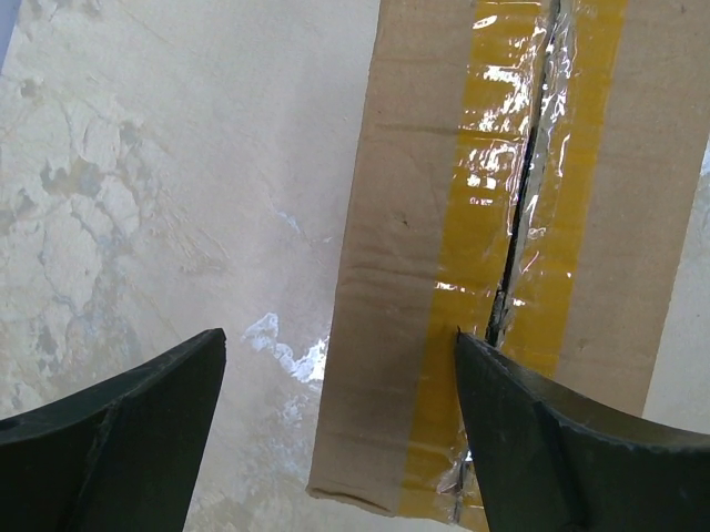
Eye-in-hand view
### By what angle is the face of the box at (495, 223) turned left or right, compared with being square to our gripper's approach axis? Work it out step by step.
Normal (right, down, forward): [-0.15, 0.08, -0.99]
Fingers: [0.00, -0.74, 0.67]
Result: left by 11°

